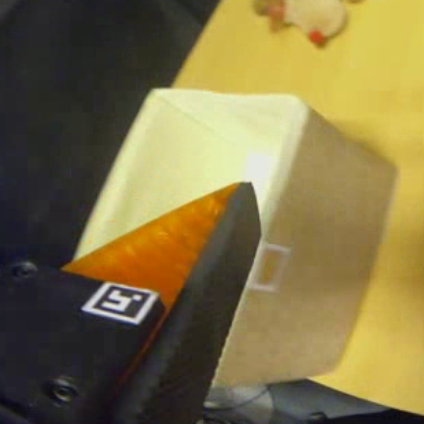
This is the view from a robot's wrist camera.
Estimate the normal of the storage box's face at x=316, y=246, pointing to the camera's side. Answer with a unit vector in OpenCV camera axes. (0.66, 0.24, -0.71)
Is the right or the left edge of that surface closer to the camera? the left edge
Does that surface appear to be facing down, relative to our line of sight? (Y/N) Y
